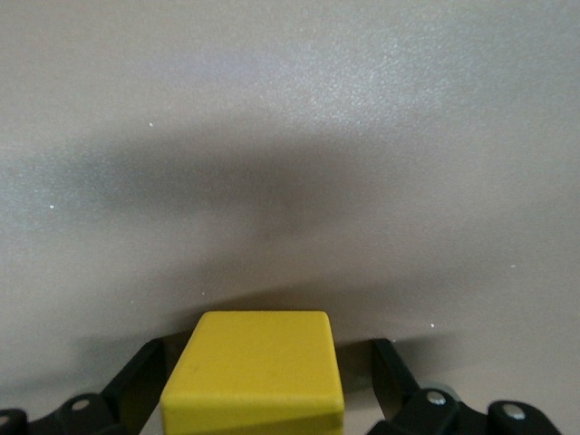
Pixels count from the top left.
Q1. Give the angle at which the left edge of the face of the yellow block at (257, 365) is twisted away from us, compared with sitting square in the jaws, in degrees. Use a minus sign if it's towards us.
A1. 0

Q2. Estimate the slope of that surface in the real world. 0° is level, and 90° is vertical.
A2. 85 degrees

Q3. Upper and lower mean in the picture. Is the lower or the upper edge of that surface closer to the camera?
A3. lower

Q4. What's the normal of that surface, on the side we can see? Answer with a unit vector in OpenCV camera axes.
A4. (-0.02, -0.95, -0.30)

